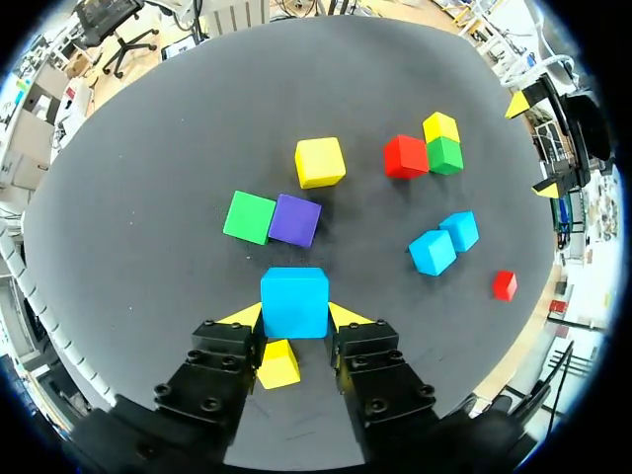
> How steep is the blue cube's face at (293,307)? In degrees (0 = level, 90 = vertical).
5°.
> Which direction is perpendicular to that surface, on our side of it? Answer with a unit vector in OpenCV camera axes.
[0.09, 0.04, -1.00]
